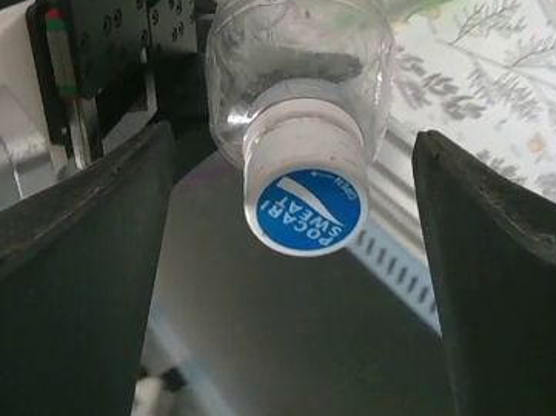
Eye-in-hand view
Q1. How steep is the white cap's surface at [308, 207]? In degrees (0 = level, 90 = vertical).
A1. 50 degrees

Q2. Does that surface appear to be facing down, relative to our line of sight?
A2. Yep

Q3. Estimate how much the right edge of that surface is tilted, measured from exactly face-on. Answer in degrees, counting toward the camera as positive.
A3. -3

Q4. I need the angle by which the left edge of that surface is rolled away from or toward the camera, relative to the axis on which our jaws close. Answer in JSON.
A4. {"direction": "toward", "degrees": 2}

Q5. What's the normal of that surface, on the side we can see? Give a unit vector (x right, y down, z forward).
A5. x=0.00, y=0.64, z=-0.77

